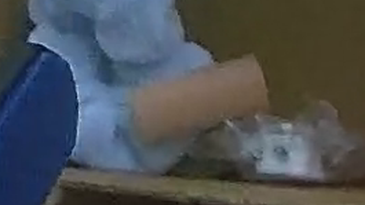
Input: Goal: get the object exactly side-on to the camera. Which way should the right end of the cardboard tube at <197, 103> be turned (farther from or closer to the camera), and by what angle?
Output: 0 degrees
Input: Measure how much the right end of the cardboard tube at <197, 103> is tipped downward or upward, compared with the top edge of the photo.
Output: Up by 17 degrees
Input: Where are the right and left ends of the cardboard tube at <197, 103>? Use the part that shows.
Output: <265, 82> and <129, 123>
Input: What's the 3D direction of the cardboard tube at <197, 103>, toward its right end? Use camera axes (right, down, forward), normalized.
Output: (0.95, -0.30, -0.01)
